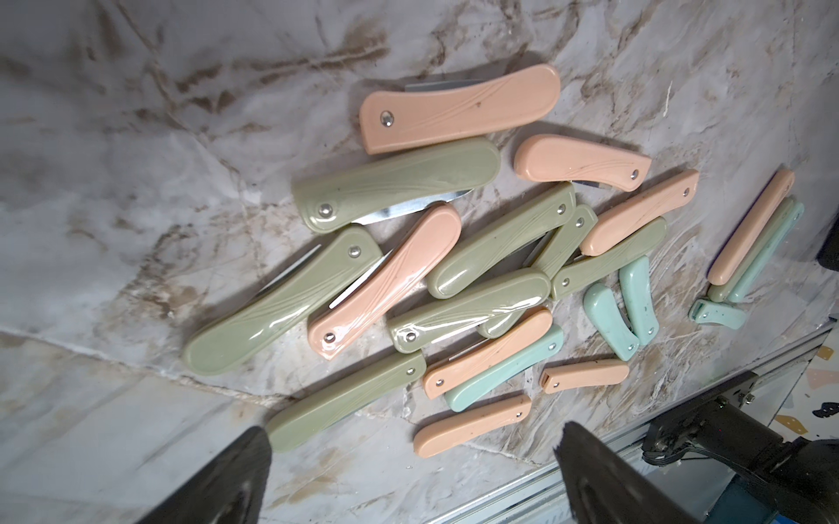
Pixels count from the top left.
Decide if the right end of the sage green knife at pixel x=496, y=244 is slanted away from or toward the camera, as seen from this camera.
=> away from the camera
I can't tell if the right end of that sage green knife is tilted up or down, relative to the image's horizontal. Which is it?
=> up
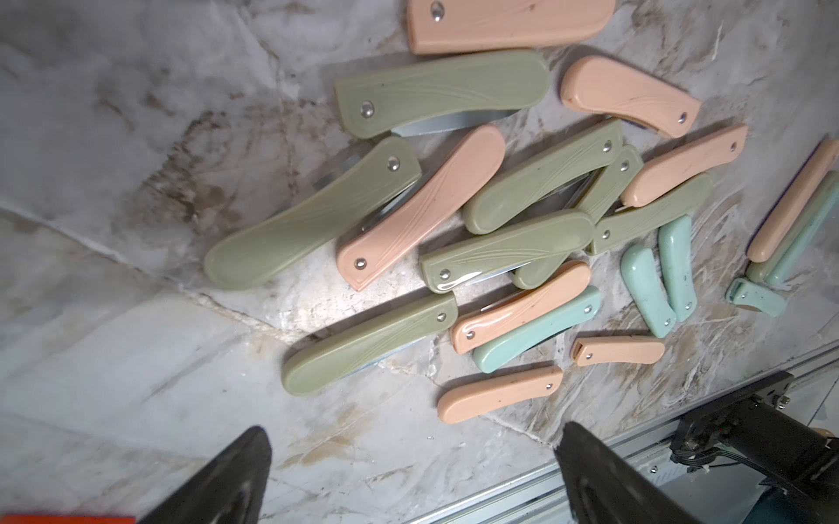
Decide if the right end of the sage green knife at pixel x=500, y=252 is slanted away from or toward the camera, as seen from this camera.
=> away from the camera
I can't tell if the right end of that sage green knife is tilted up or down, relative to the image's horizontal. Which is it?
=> up
